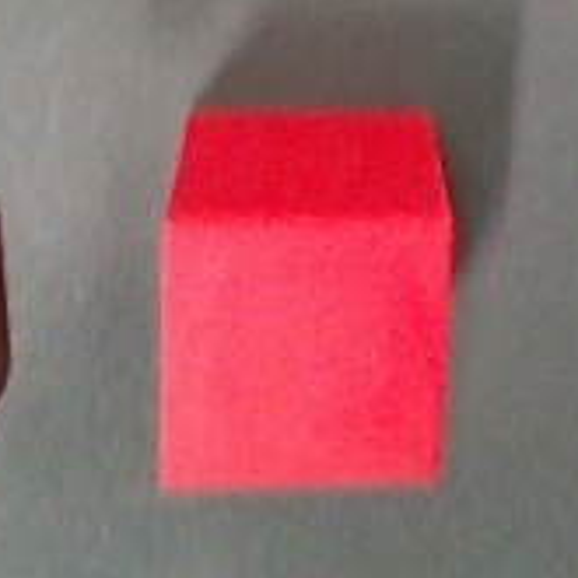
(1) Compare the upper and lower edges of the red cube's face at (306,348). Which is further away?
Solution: lower
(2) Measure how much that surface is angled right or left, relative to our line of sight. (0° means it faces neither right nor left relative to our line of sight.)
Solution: 1 degree right
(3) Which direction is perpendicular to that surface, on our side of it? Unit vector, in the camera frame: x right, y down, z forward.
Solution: (0.00, 0.37, -0.93)
